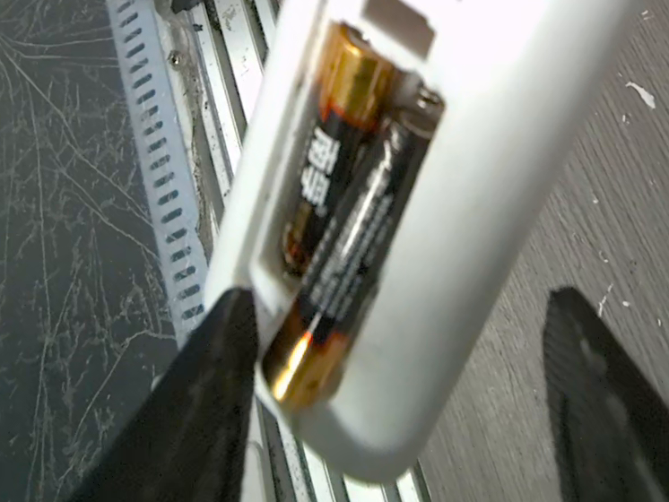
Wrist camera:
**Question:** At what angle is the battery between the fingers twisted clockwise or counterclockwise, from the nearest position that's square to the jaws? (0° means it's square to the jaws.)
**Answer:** 24 deg clockwise

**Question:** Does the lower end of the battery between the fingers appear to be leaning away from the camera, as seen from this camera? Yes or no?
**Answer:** Yes

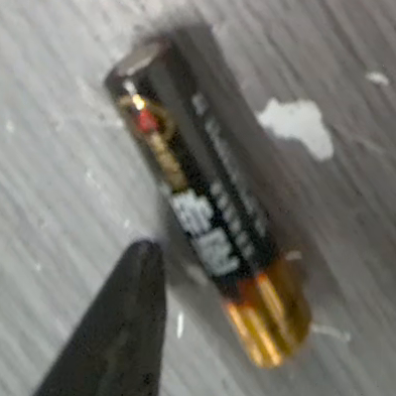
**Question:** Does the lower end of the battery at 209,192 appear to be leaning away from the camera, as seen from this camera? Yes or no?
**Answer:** Yes

